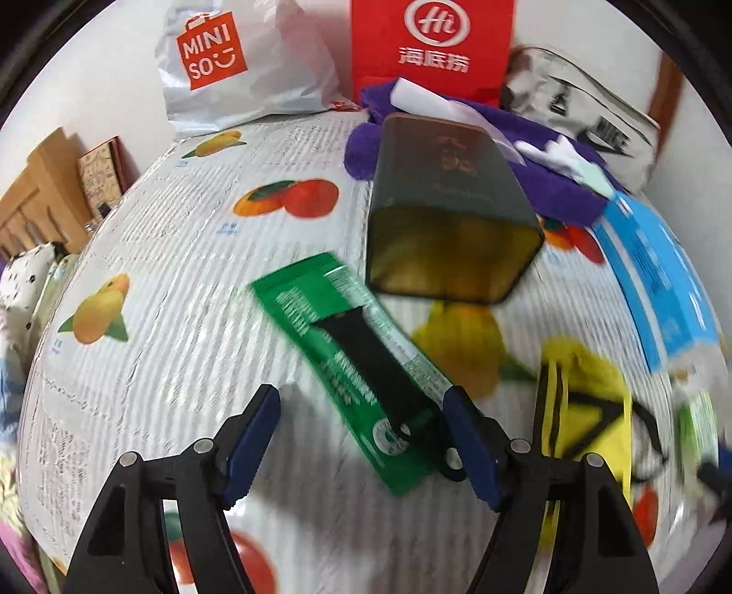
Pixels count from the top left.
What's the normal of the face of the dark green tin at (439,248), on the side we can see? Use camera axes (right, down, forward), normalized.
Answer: [-0.10, 0.82, -0.57]
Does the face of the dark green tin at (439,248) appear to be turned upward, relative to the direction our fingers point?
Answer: no
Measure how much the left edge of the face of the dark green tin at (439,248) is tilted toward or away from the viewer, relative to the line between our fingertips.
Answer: 6 deg away from the viewer
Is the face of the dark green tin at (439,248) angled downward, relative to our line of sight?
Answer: yes
